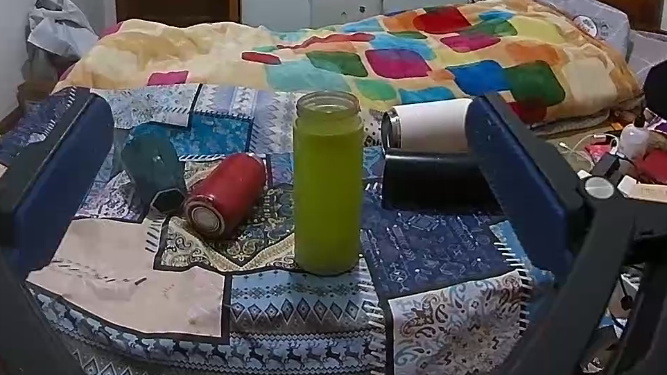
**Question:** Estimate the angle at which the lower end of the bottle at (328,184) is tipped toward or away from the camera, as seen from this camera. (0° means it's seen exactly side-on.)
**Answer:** 31° away from the camera

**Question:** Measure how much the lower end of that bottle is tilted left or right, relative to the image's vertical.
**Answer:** 2° left

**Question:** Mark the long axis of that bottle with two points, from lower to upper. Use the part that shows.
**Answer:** (325,274) and (329,91)

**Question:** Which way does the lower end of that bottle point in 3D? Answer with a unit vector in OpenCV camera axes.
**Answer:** x=-0.02, y=0.87, z=0.50

